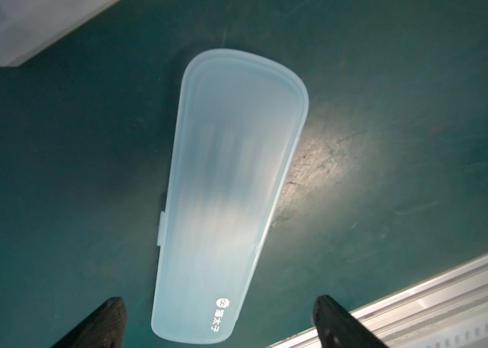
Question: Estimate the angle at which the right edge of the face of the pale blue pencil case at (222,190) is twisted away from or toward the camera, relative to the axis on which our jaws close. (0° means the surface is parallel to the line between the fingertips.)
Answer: Away by 3 degrees

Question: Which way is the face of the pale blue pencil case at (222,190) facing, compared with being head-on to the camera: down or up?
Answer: Down

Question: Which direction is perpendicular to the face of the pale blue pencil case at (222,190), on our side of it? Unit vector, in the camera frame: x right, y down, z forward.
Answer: (0.16, 0.34, -0.93)

